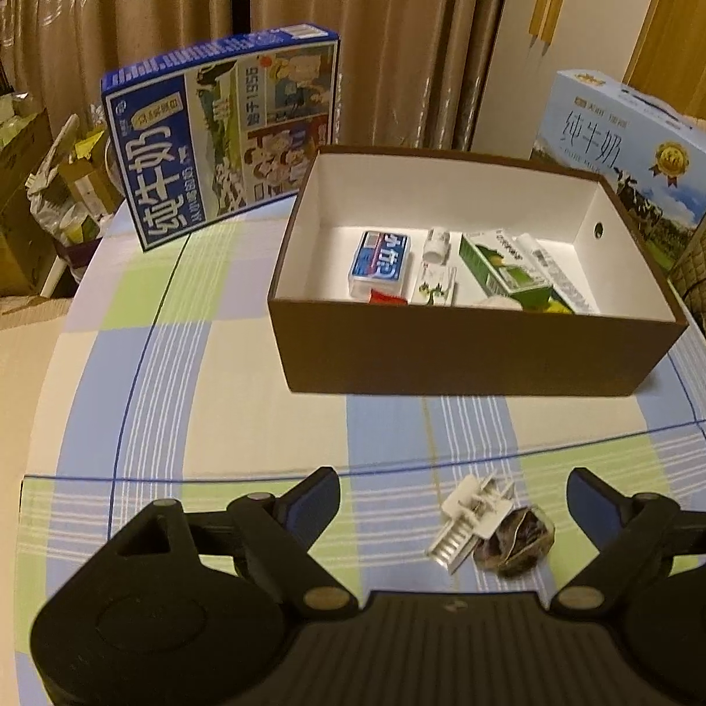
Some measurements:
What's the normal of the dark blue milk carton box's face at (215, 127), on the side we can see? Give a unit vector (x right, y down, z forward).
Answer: (0.51, 0.70, -0.51)
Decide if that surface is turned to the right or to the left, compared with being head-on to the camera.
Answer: right
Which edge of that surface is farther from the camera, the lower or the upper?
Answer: lower
